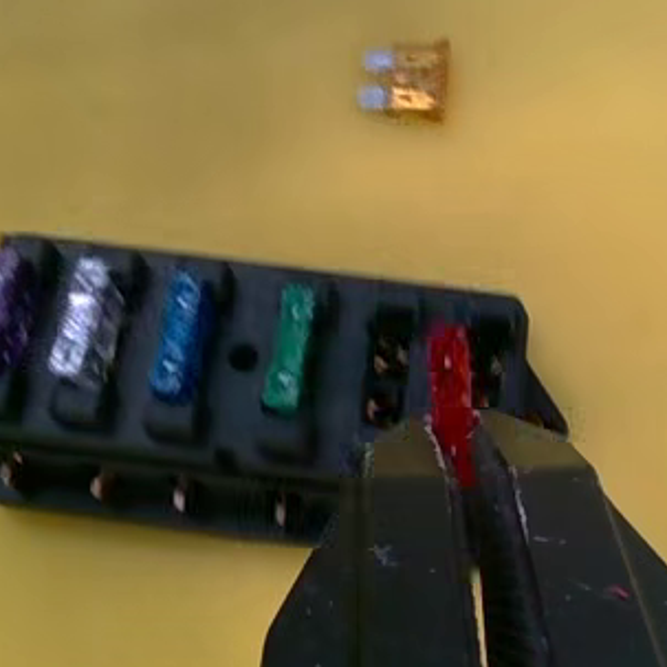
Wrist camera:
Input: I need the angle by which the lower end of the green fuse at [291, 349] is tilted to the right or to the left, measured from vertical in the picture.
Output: 11 deg left.
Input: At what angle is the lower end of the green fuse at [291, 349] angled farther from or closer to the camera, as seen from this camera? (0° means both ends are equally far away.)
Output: 19 deg closer.
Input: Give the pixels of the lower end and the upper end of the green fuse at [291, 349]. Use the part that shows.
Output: [279, 414] and [303, 285]
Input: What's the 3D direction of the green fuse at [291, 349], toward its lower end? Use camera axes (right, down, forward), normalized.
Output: (-0.16, 0.93, -0.34)
